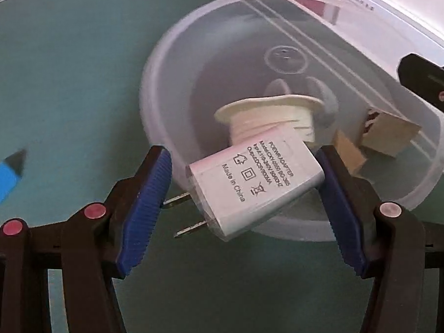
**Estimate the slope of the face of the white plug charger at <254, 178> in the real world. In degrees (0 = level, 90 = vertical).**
8 degrees

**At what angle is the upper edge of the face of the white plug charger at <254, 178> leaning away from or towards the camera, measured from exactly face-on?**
away from the camera by 18 degrees

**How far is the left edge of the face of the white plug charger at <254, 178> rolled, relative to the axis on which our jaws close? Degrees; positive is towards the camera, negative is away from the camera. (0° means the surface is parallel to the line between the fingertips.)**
-2

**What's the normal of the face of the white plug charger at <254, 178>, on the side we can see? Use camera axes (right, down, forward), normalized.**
(-0.10, -0.34, -0.93)

